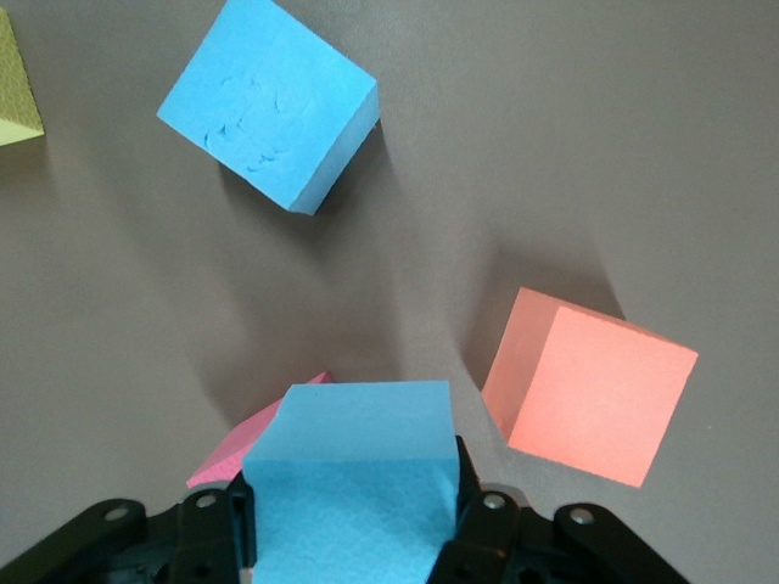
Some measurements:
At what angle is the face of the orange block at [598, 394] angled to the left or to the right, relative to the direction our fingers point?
to the left by 1 degree
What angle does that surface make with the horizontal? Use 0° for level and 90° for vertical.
1 degree
